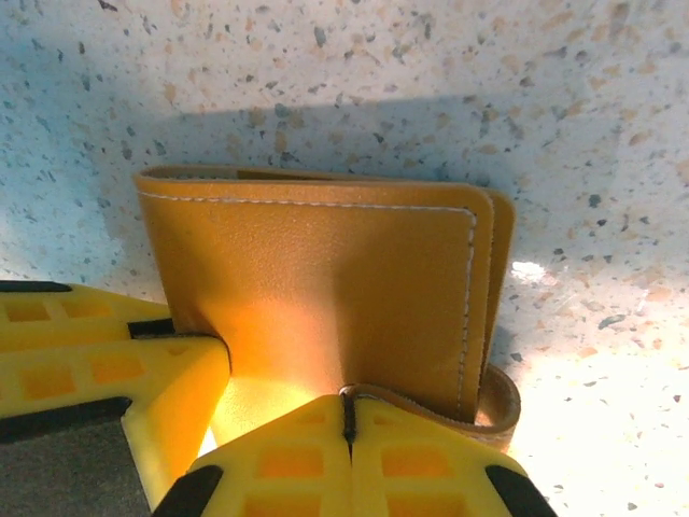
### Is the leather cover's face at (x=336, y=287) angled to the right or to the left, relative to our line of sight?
to the left

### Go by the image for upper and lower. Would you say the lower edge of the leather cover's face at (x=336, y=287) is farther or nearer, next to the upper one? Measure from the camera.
farther

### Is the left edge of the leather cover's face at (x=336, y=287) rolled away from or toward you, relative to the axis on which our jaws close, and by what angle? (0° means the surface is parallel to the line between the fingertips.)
17 deg away from me

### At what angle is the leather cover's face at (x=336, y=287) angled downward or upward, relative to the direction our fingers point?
4 deg downward

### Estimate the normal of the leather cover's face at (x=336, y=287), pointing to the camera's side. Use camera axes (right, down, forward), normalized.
x=-0.30, y=0.47, z=-0.83

